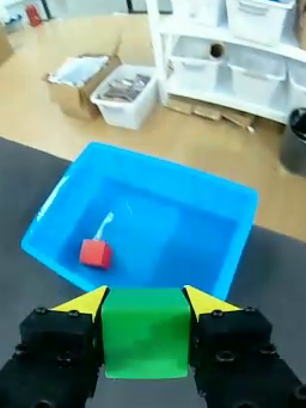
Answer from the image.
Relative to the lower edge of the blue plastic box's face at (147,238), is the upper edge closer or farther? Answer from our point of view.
farther
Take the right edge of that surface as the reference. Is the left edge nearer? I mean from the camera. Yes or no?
no
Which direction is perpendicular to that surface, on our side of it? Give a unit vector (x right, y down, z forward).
x=-0.14, y=-0.47, z=-0.87
